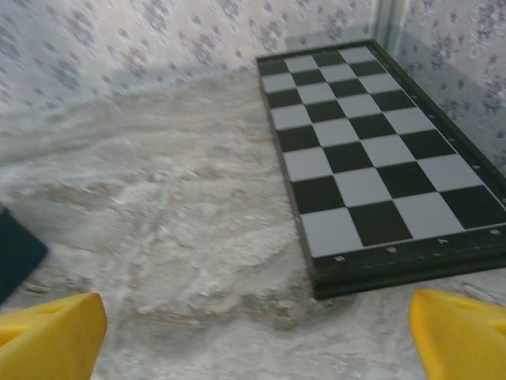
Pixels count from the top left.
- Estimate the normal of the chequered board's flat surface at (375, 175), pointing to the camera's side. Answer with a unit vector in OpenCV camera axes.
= [-0.13, -0.64, -0.76]
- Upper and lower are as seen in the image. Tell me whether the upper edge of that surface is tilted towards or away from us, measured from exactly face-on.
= away from us
